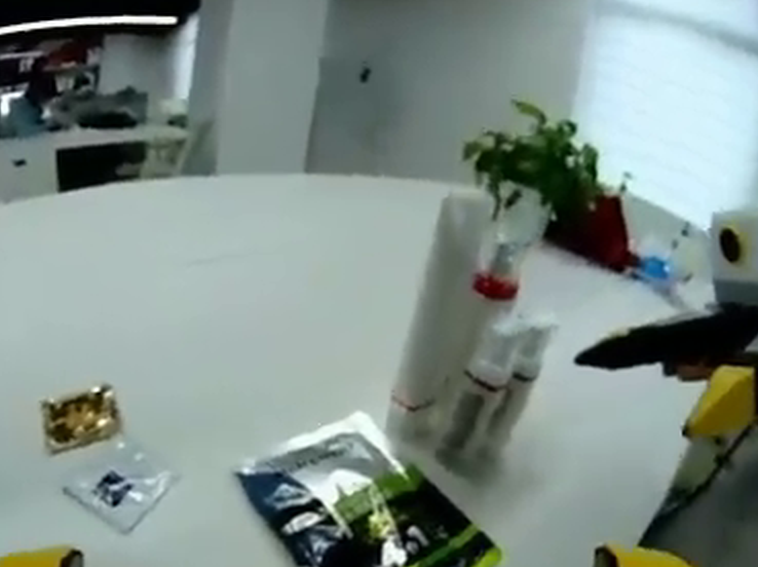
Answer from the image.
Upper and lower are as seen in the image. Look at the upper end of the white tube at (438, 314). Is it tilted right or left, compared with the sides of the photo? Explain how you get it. Ends: upper (468, 190); lower (403, 438)
Result: Right
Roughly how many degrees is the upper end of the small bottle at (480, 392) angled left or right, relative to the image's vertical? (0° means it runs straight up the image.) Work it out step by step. Ends: upper (507, 322); lower (449, 460)
Result: 23° right
